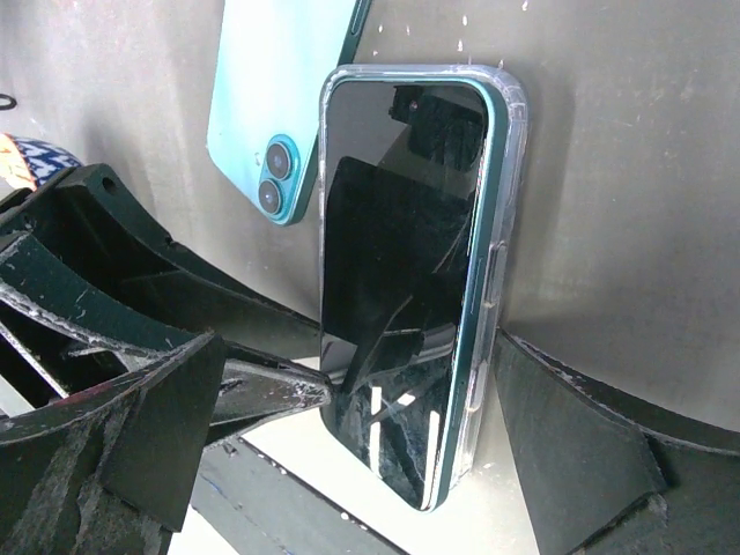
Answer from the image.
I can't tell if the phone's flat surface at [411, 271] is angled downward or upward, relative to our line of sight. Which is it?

Down

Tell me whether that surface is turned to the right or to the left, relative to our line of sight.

Left

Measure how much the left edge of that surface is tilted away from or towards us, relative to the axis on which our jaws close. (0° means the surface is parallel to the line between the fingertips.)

Away by 45 degrees

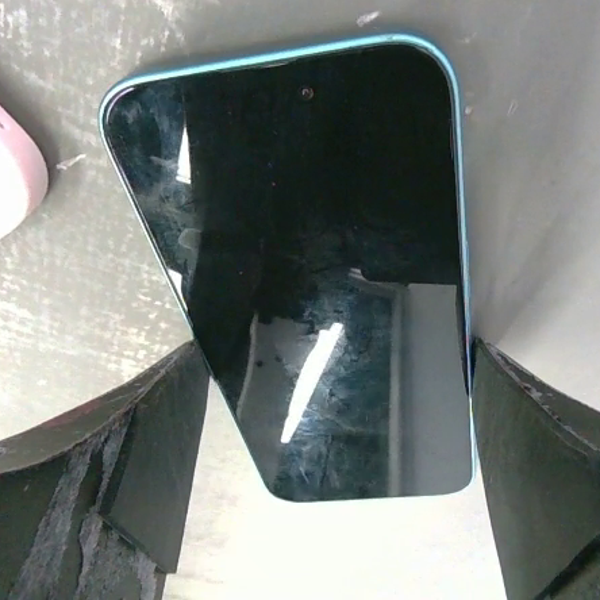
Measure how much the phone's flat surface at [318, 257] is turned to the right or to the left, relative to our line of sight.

Left by 4 degrees

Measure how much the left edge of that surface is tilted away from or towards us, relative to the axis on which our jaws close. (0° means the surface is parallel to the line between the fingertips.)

0 degrees

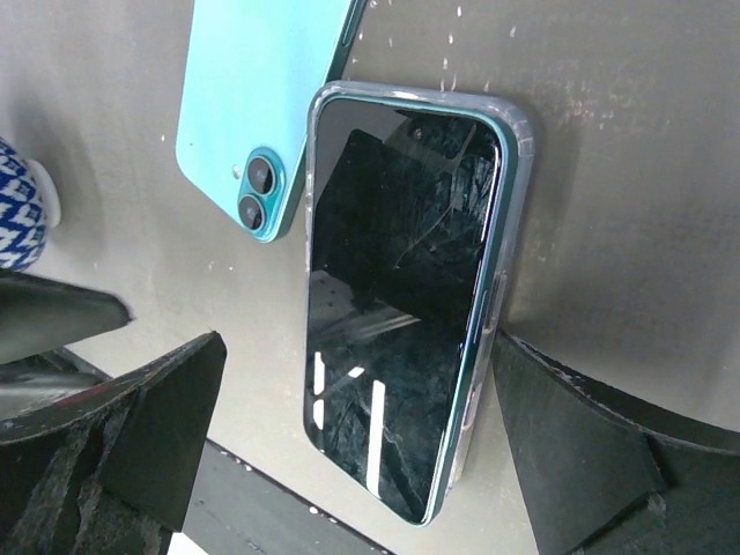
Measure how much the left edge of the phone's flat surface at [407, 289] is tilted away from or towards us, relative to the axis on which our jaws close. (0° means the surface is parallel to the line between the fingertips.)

Away by 39 degrees

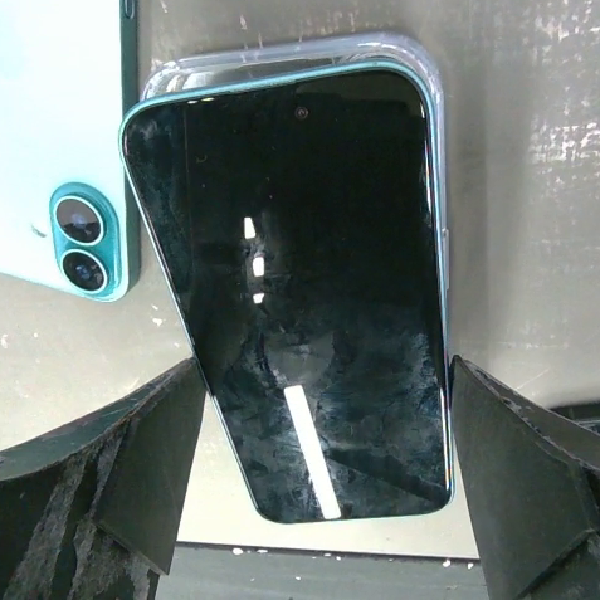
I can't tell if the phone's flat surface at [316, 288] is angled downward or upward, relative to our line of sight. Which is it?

Down

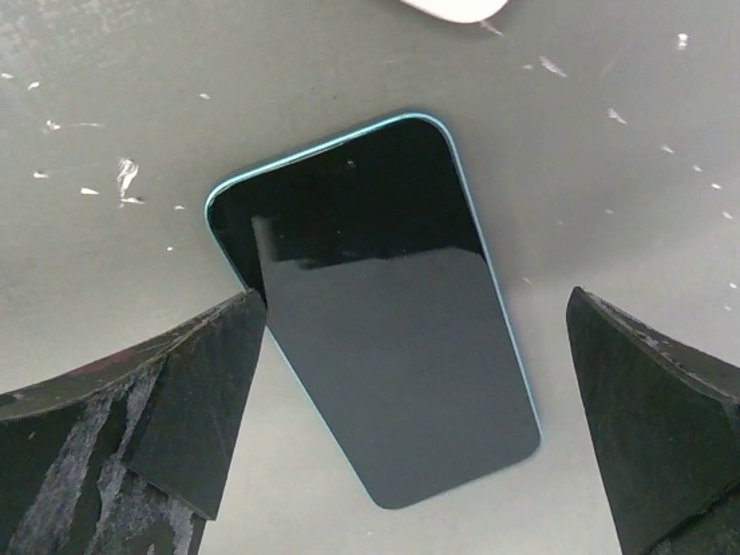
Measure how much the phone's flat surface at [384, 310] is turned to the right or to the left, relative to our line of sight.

Right by 9 degrees

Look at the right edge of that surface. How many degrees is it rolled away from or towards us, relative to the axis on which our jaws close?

Away by 12 degrees

